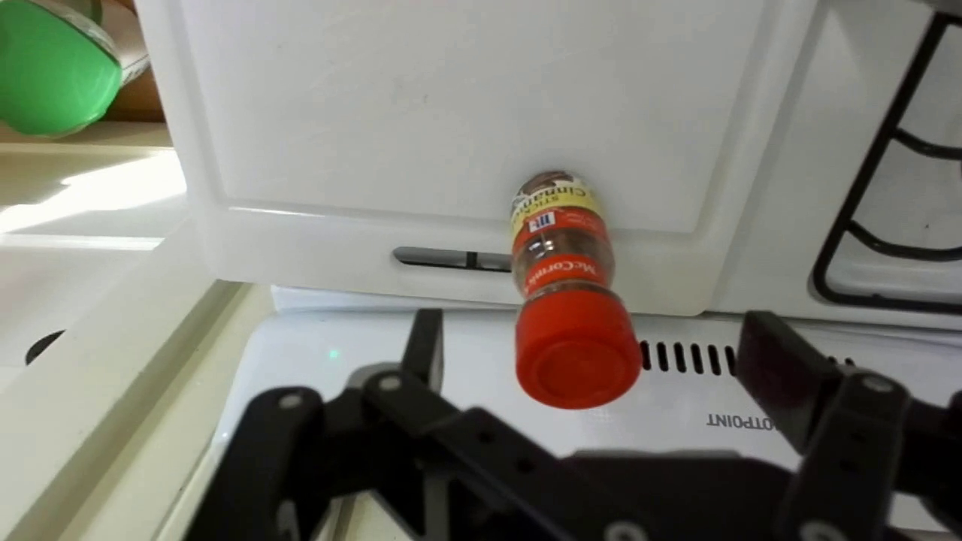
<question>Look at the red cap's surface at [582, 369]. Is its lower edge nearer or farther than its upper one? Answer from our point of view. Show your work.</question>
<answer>Normal (right, down, forward): (-0.05, 0.57, -0.82)
Result: farther</answer>
